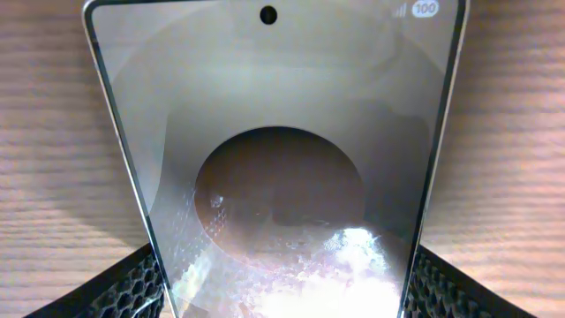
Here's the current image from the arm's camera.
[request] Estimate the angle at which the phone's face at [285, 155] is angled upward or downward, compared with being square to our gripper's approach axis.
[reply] 0°
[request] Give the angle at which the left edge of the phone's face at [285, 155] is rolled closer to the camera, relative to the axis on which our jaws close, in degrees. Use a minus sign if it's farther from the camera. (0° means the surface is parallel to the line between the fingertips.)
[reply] -2
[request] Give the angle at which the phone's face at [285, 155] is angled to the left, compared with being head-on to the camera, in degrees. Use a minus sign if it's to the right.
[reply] 2
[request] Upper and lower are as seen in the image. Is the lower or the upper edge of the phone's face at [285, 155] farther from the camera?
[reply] lower
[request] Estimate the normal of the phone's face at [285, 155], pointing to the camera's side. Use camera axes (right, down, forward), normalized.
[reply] x=-0.04, y=0.44, z=-0.90
